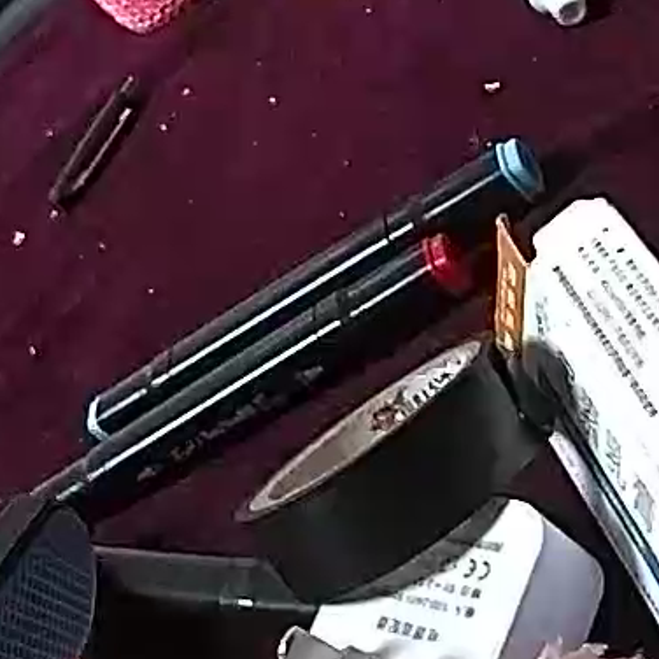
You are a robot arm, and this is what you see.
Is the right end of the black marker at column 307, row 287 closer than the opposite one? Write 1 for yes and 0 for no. 1
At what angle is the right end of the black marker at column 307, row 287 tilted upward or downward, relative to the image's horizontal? 31° up
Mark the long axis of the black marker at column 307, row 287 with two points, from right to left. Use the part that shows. column 531, row 152 and column 85, row 423
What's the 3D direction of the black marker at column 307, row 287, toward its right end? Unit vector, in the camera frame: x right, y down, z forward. (0.77, -0.45, -0.45)
